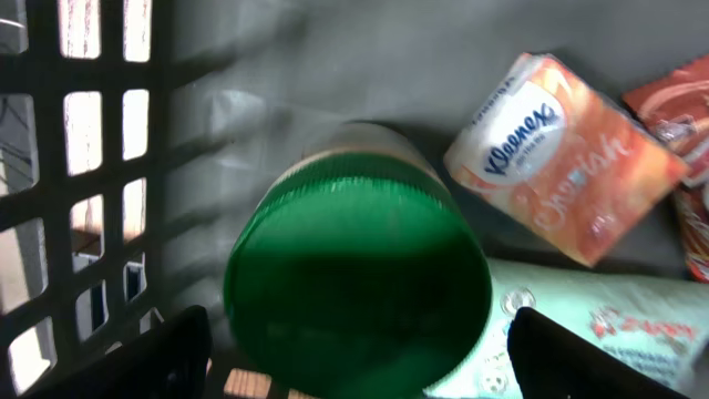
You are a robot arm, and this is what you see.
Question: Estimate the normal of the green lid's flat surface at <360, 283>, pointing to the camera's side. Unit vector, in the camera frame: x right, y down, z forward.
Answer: [-0.02, 0.32, -0.95]

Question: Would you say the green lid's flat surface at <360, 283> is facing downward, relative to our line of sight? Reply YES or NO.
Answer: YES

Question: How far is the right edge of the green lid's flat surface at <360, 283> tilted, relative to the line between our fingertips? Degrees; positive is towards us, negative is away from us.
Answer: 1

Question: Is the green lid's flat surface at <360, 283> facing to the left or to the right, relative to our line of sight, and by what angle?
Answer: 0°

